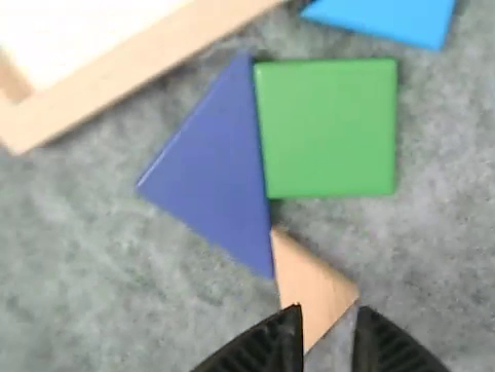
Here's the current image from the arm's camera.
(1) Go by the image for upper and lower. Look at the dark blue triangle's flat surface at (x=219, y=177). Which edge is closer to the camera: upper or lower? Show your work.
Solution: Normal (right, down, forward): (-0.08, 0.27, -0.96)
Result: upper
